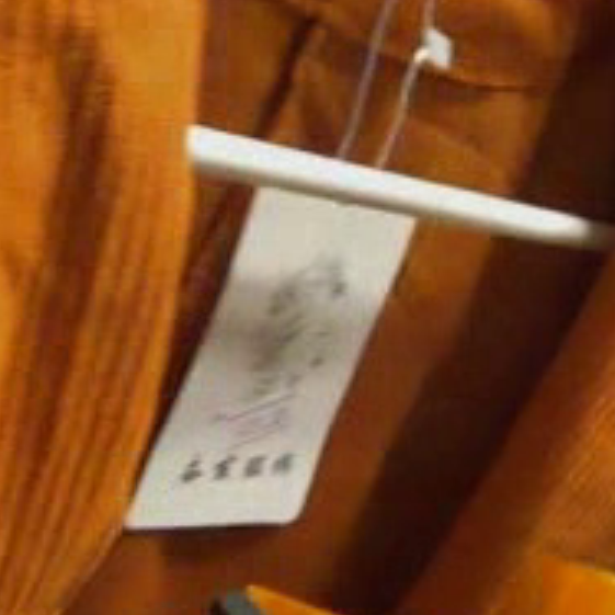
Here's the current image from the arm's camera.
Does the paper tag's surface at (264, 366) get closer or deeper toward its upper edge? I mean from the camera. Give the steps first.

Normal (right, down, forward): [0.59, 0.39, -0.70]
Result: Closer.

